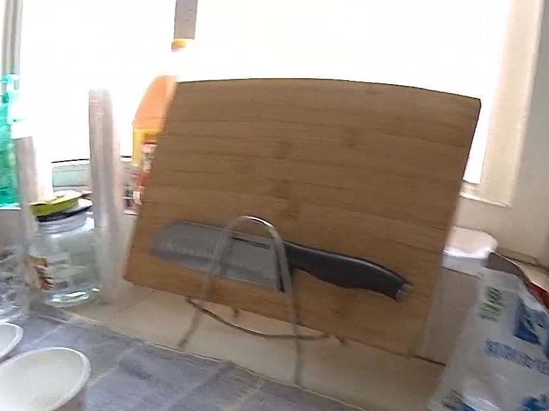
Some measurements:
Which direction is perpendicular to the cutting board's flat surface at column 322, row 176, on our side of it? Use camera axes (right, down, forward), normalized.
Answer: (-0.47, -0.23, -0.85)
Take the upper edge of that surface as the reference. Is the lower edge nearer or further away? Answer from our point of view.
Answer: nearer
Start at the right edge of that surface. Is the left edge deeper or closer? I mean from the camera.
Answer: deeper
